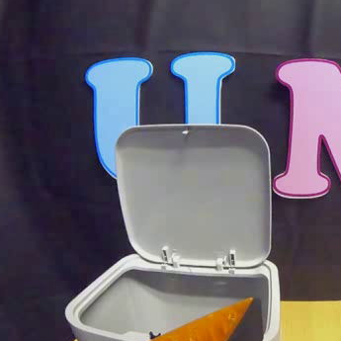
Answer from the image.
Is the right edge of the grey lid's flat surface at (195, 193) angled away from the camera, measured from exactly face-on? no
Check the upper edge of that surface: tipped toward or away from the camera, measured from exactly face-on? toward
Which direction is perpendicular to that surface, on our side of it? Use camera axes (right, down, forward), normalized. x=-0.25, y=0.23, z=-0.94
